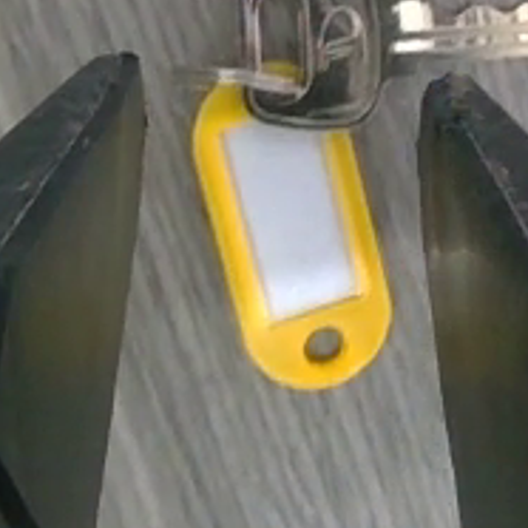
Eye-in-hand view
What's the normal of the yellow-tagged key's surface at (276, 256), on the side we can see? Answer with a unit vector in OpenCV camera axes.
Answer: x=0.18, y=0.27, z=-0.95
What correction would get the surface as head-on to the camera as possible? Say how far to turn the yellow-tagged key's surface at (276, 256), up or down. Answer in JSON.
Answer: {"turn": "up", "degrees": 16}
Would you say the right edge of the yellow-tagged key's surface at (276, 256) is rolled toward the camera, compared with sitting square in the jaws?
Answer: no
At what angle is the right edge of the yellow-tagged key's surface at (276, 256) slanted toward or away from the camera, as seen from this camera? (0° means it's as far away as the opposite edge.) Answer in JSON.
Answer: {"direction": "away", "degrees": 11}
